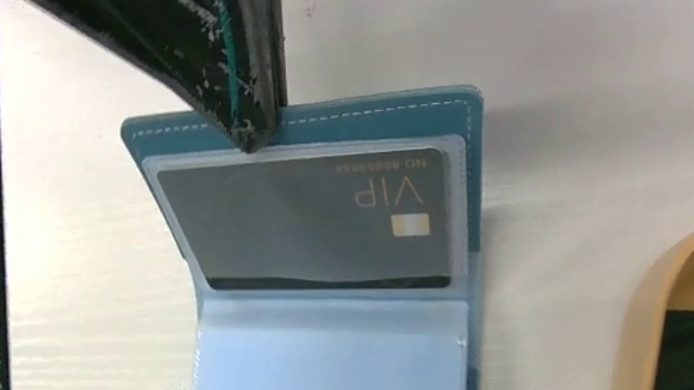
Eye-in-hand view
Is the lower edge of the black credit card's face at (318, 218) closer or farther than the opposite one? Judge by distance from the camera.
farther
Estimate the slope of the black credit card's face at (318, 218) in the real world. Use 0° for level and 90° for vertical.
53 degrees
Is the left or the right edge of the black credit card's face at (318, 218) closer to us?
the right edge
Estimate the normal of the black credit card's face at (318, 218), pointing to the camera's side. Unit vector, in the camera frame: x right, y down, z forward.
(-0.14, 0.63, -0.76)
